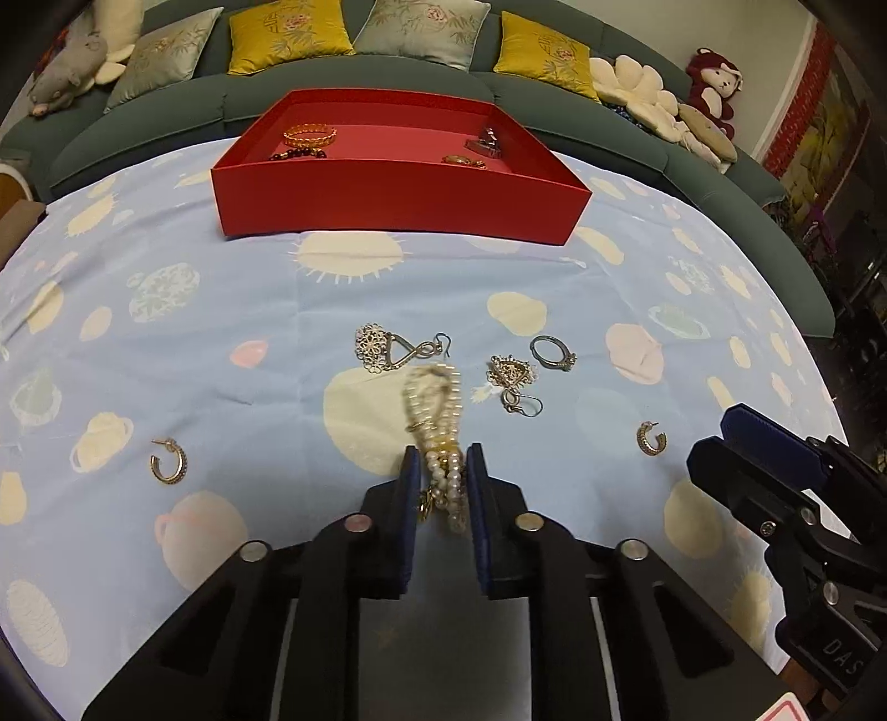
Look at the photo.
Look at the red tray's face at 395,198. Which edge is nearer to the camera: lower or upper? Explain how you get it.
Normal (right, down, forward): x=0.16, y=0.83, z=-0.53
Result: the upper edge
